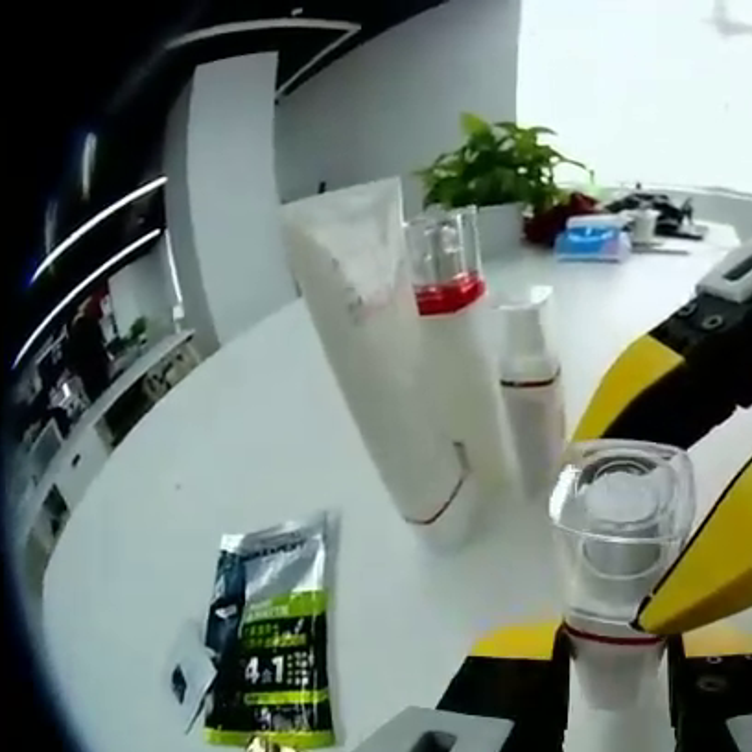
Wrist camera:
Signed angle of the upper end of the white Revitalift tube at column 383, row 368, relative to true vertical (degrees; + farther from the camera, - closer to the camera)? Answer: 3
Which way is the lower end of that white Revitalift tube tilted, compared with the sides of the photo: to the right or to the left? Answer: to the right
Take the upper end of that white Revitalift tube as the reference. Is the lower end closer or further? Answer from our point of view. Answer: further
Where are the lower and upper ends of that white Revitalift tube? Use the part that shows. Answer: column 455, row 545 and column 341, row 184
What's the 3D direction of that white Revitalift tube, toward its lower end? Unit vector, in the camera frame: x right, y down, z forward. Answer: x=0.33, y=0.88, z=0.34
